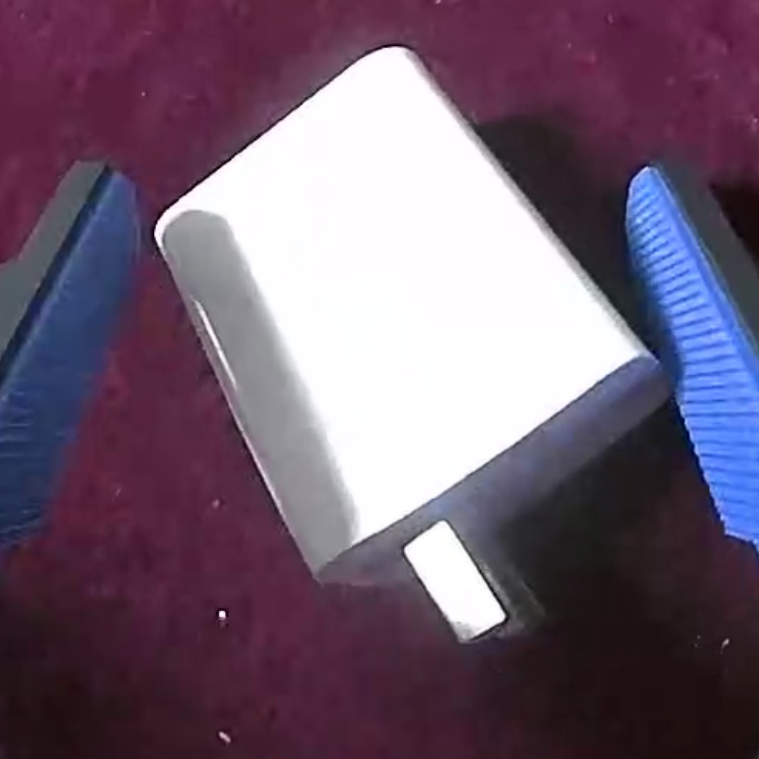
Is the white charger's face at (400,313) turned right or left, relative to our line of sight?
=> left
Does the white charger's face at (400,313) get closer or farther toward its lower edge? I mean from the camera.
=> closer
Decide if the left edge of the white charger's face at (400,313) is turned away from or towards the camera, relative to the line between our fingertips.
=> away from the camera
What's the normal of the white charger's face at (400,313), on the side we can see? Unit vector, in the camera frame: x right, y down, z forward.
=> x=-0.43, y=-0.24, z=-0.87
